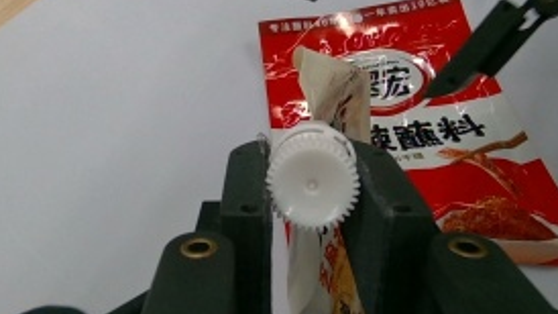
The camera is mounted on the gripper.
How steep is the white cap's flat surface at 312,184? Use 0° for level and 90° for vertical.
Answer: 46 deg.
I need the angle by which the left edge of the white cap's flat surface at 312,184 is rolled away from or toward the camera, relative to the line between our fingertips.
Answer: Away from the camera by 1 deg.
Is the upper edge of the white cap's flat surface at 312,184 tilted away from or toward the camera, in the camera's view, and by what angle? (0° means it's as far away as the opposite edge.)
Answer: Toward the camera by 12 deg.
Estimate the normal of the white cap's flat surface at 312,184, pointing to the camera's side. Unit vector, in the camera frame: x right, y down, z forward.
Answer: x=0.02, y=0.14, z=-0.99
